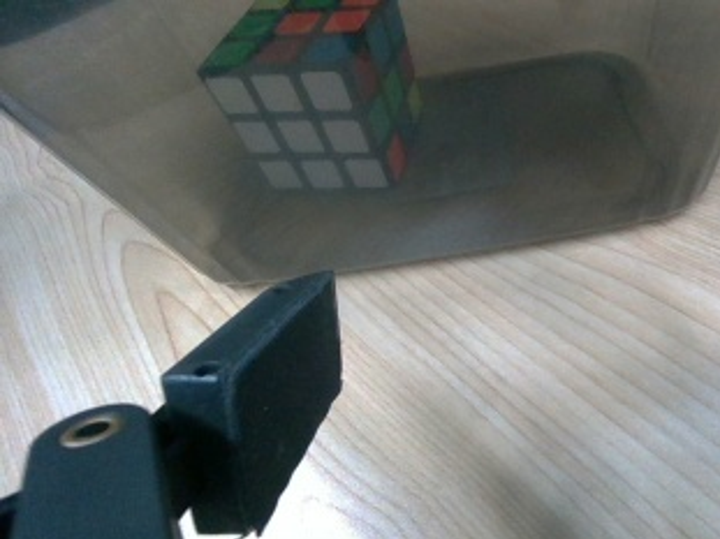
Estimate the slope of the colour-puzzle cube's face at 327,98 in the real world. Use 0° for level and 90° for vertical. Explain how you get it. Normal (right, down, forward): (-0.05, 0.81, -0.59)
Up: (-0.31, -0.61, -0.73)
Result: 87°
